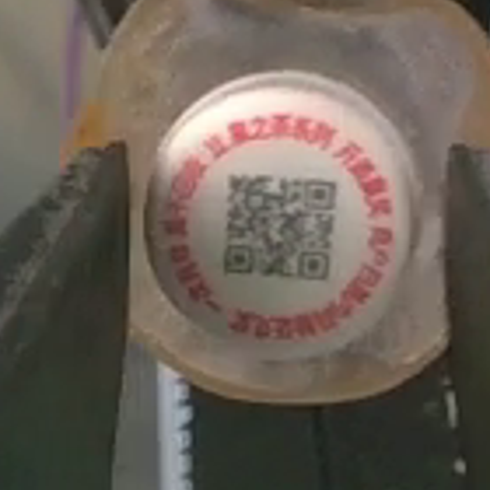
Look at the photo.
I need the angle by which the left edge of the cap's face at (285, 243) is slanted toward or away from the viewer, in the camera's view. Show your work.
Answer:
Normal (right, down, forward): (-0.09, 0.24, -0.97)
Result: away from the viewer by 3°
